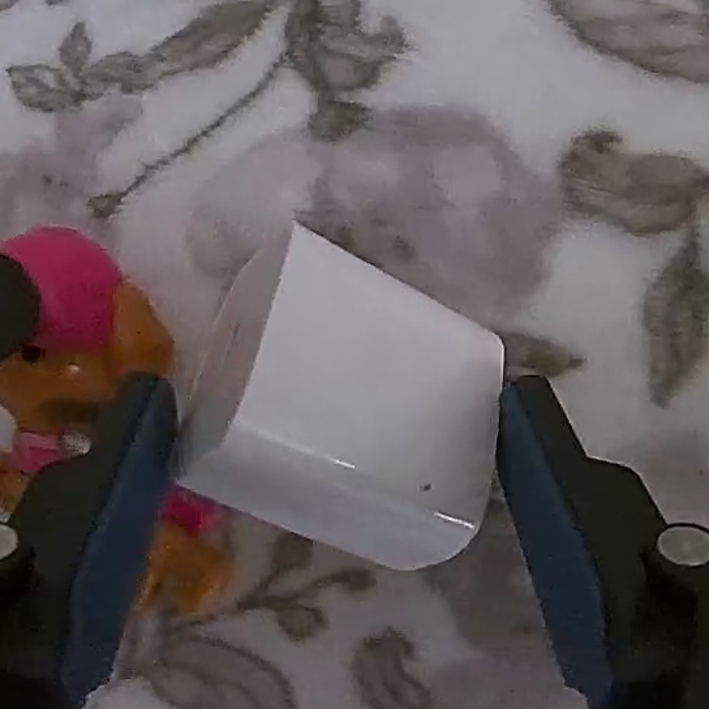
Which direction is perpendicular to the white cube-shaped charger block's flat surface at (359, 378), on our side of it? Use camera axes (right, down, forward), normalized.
[0.52, -0.36, -0.78]
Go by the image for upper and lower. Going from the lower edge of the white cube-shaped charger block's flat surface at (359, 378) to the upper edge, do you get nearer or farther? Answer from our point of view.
farther
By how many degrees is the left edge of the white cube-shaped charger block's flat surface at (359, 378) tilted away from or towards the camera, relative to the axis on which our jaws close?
29 degrees towards the camera
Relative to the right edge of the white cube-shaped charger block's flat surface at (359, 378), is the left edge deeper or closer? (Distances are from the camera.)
closer
